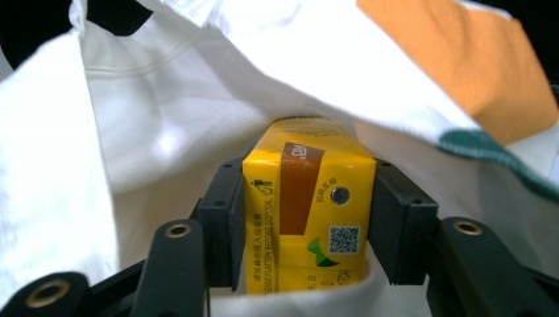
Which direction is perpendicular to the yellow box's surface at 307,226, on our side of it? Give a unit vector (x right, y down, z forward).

(-0.02, 0.26, -0.97)

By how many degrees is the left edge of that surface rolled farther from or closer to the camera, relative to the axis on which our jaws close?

Farther from the camera by 2 degrees.

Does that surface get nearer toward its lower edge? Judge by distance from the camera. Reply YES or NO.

NO

